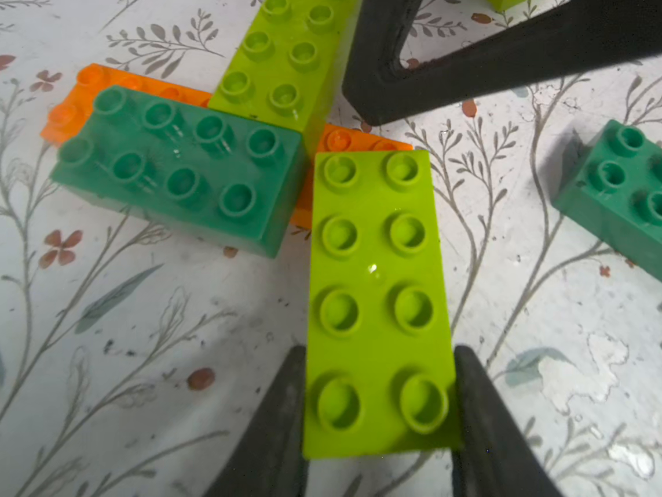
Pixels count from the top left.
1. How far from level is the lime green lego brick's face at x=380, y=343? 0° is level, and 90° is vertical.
0 degrees
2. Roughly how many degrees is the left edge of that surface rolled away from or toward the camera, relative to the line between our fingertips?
0 degrees
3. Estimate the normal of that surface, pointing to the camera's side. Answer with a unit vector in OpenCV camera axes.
x=-0.13, y=-0.25, z=-0.96
